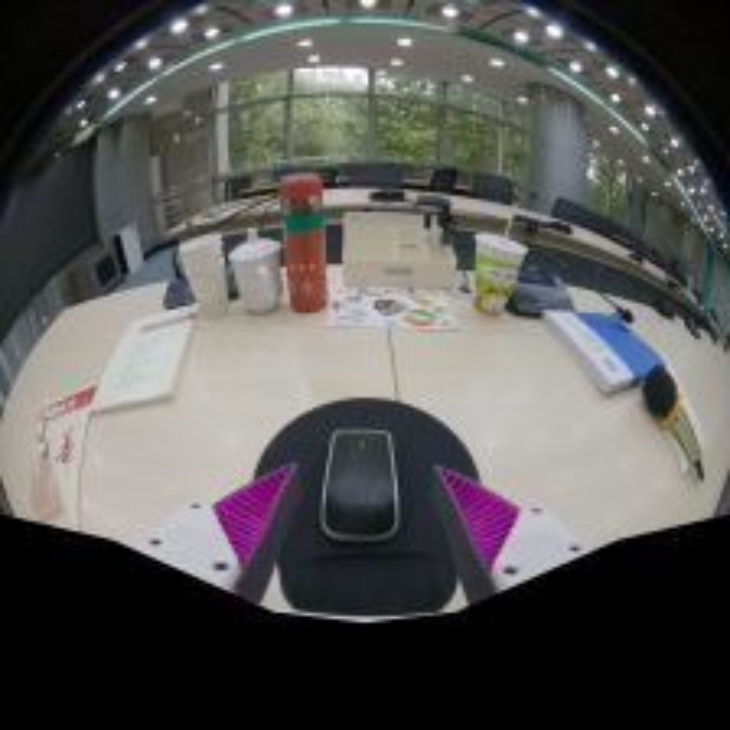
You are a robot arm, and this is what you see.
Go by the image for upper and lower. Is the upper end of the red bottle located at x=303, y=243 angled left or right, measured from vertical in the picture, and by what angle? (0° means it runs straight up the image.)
Left by 4°.
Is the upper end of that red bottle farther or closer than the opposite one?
Closer.
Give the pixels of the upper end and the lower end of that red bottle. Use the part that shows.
x=300, y=175 and x=310, y=312
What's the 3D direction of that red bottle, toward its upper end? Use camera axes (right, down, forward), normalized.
x=0.00, y=-0.79, z=-0.61
